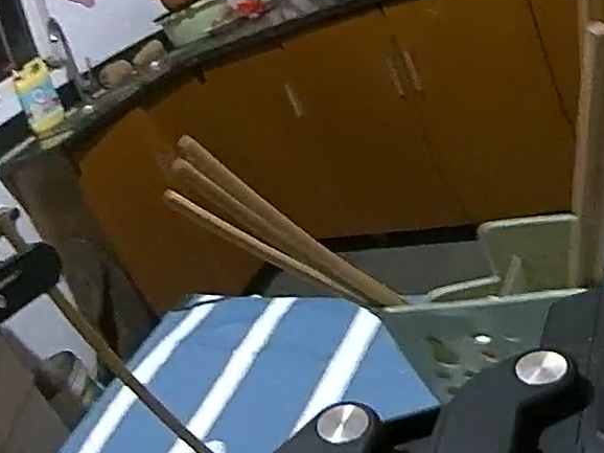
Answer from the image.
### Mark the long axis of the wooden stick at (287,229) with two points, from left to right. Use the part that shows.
(180,137) and (402,312)

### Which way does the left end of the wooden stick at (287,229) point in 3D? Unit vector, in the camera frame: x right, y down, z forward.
(-0.78, -0.57, -0.27)

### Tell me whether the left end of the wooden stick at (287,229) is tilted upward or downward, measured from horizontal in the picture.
Up

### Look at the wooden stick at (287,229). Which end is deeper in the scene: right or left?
Right

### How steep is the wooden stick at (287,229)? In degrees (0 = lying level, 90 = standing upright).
66°

